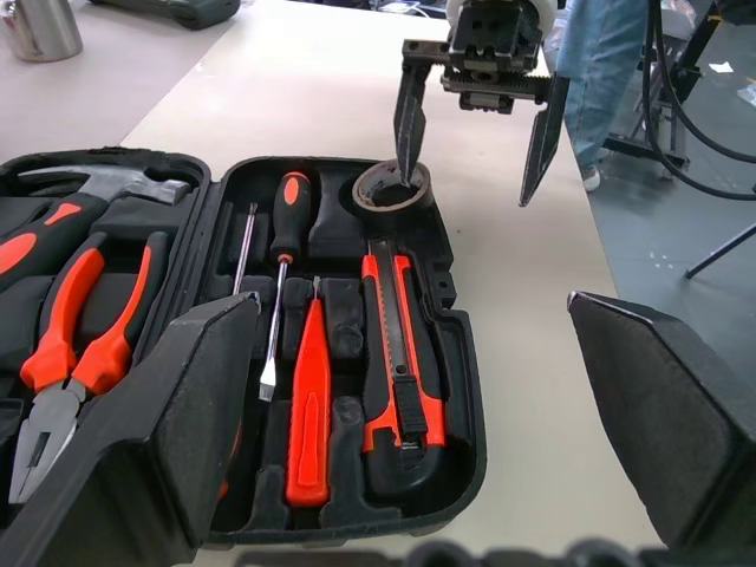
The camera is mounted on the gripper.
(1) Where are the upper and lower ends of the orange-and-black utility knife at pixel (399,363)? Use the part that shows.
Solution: (387,239) and (412,497)
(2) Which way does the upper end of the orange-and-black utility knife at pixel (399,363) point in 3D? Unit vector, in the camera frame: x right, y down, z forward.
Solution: (-0.06, -0.74, 0.66)
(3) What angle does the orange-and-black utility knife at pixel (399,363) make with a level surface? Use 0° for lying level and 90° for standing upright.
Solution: 1 degree
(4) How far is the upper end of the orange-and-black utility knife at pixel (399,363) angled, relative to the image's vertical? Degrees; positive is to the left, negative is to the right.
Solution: 6
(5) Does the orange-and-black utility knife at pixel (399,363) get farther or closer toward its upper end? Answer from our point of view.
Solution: farther
